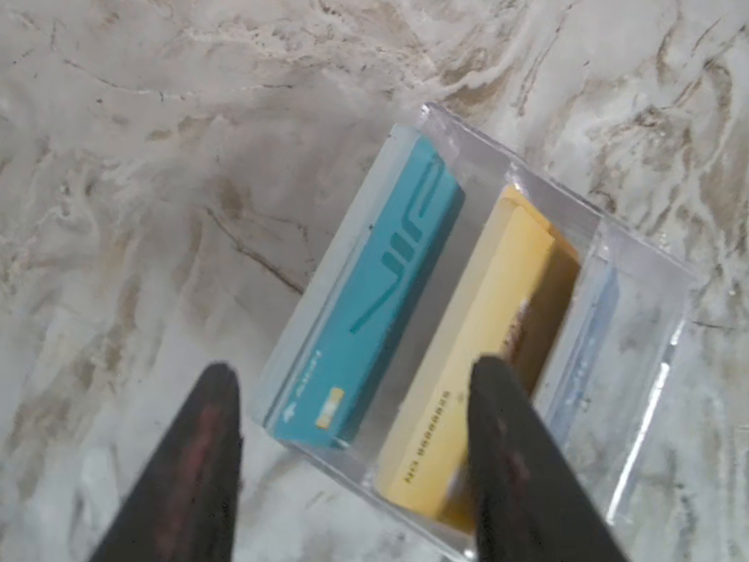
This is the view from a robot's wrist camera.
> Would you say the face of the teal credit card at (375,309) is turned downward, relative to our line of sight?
yep
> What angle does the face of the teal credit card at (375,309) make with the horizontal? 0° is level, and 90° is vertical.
49 degrees
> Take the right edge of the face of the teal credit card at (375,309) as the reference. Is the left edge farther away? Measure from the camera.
nope
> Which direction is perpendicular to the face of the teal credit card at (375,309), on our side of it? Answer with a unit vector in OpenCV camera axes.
[0.65, 0.34, -0.68]
